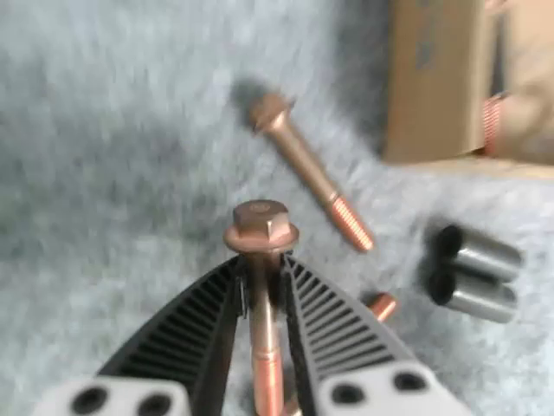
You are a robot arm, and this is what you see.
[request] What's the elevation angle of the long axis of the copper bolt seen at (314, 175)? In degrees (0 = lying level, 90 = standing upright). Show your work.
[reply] Ends: upper (258, 100); lower (369, 249)
Axis, lower to upper (right, down, forward): x=-0.60, y=-0.76, z=-0.24
Up: x=0.25, y=0.00, z=-0.97
Result: 5 deg
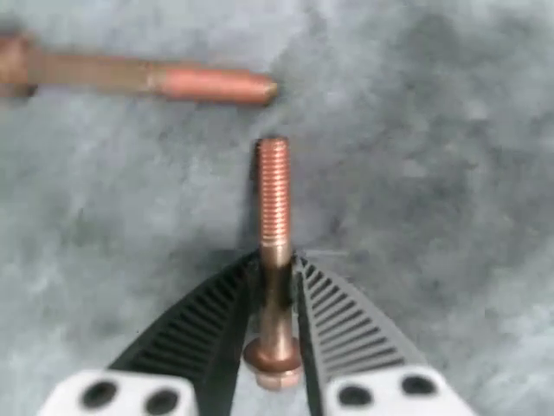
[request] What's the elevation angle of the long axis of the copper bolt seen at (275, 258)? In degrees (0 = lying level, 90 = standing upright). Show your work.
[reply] Ends: lower (278, 389); upper (273, 138)
Axis, upper to lower (right, down, forward): x=0.02, y=0.98, z=0.18
Up: x=-0.05, y=0.28, z=-0.96
Result: 6 deg
